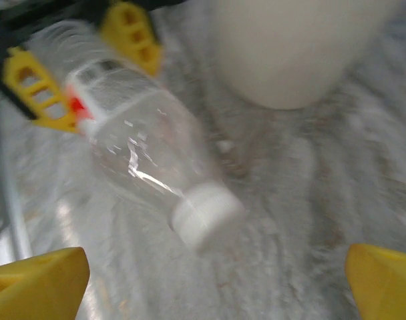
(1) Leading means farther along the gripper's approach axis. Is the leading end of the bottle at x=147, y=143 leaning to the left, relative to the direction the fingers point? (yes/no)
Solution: Yes
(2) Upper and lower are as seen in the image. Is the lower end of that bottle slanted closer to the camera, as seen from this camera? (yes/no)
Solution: Yes
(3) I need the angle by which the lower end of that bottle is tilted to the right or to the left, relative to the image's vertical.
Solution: To the right by 38 deg
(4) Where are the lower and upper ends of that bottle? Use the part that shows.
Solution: x=225, y=242 and x=53, y=23
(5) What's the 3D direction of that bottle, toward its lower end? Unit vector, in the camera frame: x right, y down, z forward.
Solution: (0.61, 0.71, -0.34)
